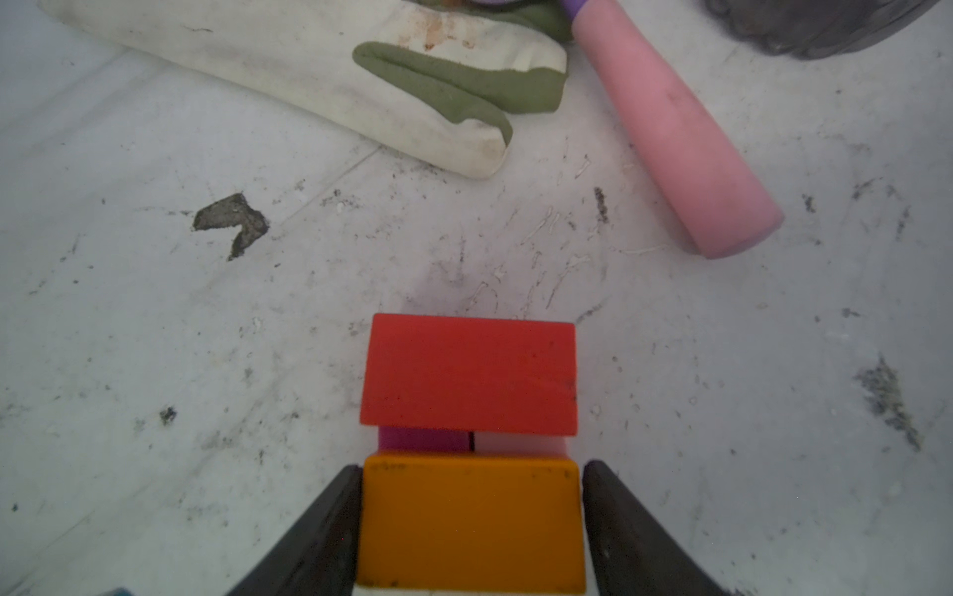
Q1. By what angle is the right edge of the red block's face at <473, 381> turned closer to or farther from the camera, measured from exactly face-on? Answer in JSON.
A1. {"direction": "closer", "degrees": 1}

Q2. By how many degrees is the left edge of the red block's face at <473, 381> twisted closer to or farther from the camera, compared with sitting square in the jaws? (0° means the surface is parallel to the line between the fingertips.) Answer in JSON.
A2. {"direction": "farther", "degrees": 2}

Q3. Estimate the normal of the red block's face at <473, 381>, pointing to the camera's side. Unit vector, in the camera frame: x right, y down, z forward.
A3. (0.00, -0.23, -0.97)

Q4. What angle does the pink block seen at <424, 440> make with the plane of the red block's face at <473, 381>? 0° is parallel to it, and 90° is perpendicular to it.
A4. 0 deg

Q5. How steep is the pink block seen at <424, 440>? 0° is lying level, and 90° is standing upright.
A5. 1 deg

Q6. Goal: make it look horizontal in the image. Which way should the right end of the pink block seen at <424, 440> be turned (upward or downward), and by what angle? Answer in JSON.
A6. {"turn": "up", "degrees": 2}

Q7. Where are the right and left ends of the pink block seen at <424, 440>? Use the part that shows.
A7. <469, 442> and <377, 438>

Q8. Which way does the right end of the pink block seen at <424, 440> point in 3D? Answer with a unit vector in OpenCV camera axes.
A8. (1.00, 0.03, 0.00)

